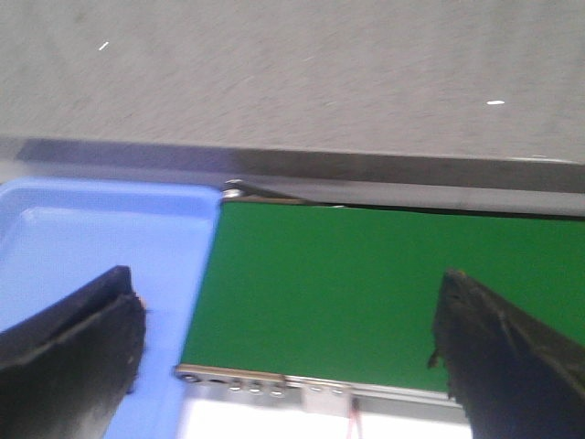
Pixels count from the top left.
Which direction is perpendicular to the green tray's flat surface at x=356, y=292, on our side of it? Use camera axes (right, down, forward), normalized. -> x=-0.06, y=-0.60, z=-0.79
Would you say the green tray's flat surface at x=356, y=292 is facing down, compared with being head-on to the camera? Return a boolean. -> False
